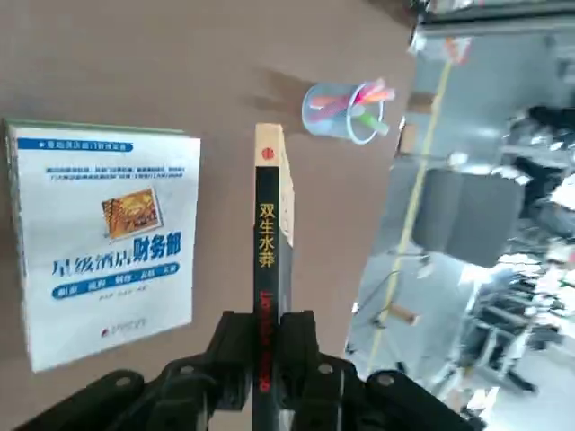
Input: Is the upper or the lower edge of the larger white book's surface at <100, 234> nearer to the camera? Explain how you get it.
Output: Normal (right, down, forward): x=0.69, y=0.28, z=-0.66
Result: upper
